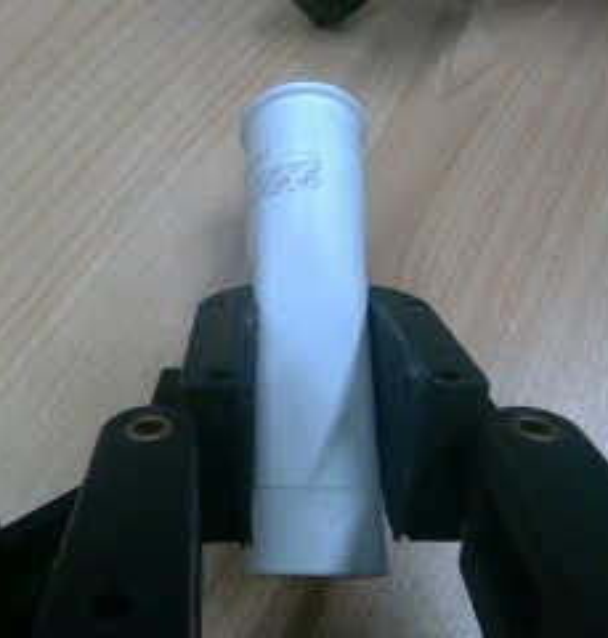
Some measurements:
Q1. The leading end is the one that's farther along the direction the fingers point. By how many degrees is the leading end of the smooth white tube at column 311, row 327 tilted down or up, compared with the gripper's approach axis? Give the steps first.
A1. Ends: upper column 297, row 82; lower column 324, row 575
Axis, lower to upper (right, down, forward): [-0.05, -0.94, 0.33]
Fingers: [-0.08, -0.30, 0.95]
Result: 53 degrees up

